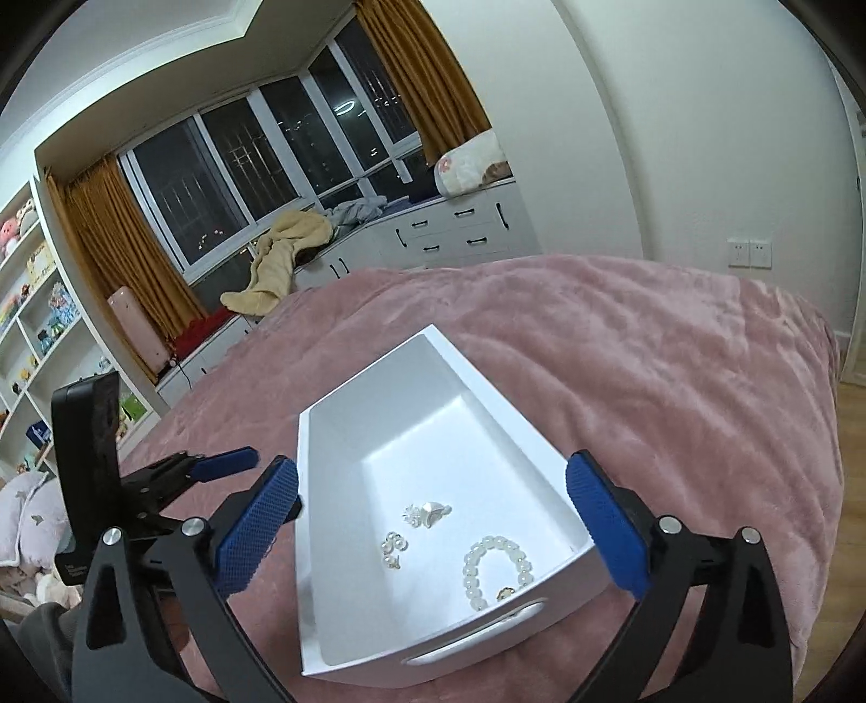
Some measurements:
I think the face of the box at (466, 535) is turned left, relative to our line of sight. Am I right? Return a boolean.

true

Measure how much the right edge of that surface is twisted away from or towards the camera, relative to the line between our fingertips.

28 degrees towards

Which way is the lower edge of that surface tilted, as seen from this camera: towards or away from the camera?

towards

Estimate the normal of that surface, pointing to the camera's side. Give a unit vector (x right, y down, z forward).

[-0.47, -0.75, -0.47]

